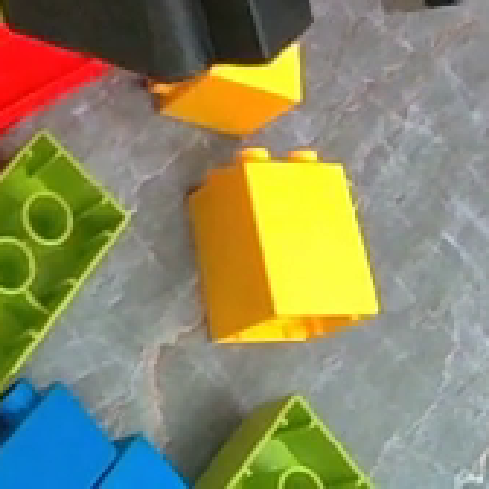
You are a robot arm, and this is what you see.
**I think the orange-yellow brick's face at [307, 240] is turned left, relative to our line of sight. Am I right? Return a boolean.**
false

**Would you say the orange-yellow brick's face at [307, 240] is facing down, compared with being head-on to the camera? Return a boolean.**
false

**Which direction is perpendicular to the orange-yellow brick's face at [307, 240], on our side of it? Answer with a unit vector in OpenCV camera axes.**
x=0.50, y=-0.28, z=-0.82

